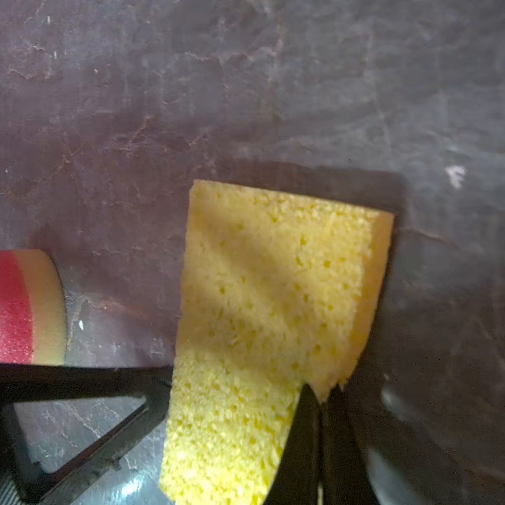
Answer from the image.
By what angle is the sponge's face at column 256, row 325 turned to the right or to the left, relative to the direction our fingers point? 37 deg to the left
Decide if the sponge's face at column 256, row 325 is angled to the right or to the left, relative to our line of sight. To the left
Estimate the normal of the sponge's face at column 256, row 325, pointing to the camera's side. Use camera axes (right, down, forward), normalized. (-0.71, 0.05, -0.71)
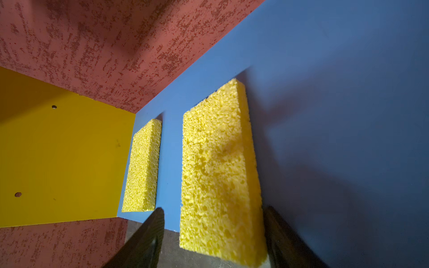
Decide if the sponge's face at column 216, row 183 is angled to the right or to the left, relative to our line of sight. To the left
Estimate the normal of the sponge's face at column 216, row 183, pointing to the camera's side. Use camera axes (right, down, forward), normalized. (-0.65, -0.30, -0.70)
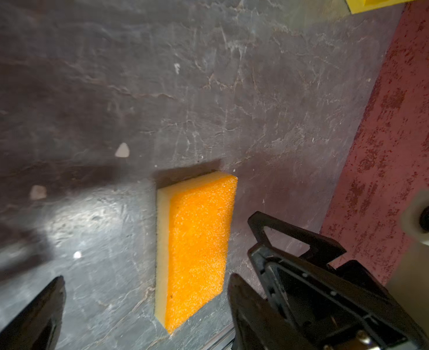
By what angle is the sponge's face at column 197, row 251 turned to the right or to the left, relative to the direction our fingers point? 34 deg to the right
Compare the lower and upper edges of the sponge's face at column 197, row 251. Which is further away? The lower edge
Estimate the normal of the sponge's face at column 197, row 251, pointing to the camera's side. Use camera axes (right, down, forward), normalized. (0.79, 0.26, -0.56)
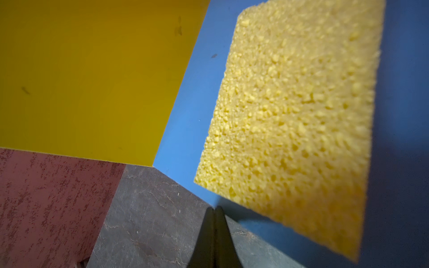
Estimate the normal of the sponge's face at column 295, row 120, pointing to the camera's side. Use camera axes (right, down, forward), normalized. (-0.56, -0.25, -0.79)
